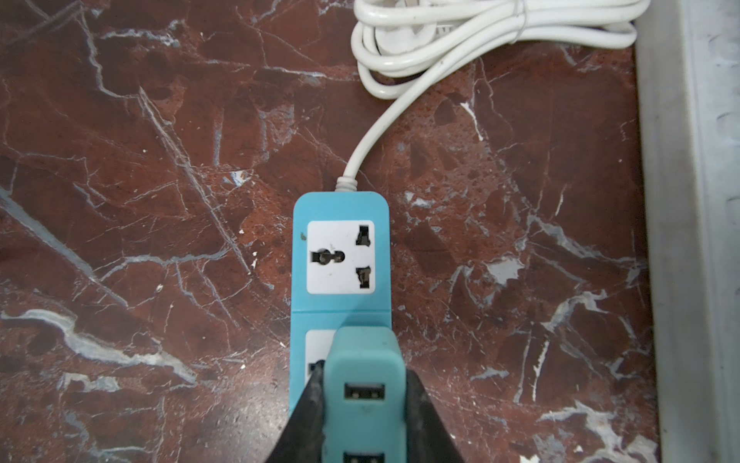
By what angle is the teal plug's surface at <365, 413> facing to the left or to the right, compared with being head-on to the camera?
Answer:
2° right
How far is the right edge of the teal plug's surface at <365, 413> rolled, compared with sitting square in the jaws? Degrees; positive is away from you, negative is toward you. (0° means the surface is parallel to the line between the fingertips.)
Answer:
0
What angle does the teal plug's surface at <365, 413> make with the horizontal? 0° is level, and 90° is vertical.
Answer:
5°
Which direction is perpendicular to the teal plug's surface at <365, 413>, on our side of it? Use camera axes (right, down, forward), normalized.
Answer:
x=0.05, y=-0.05, z=-1.00
